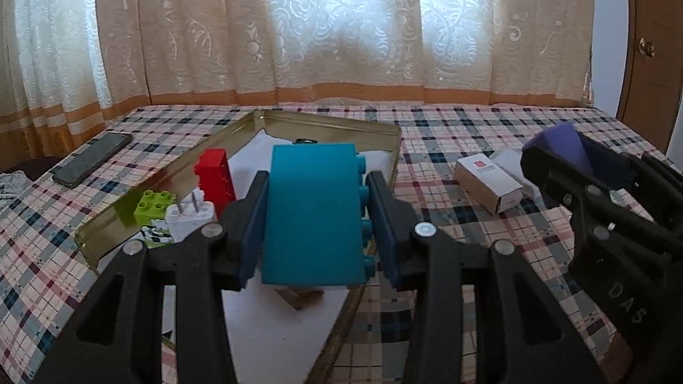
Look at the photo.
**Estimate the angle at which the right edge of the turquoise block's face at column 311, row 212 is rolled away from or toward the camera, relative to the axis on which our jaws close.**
Toward by 3°

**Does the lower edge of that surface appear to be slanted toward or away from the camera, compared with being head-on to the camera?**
Toward

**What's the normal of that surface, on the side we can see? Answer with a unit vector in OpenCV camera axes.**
[0.04, -0.39, -0.92]

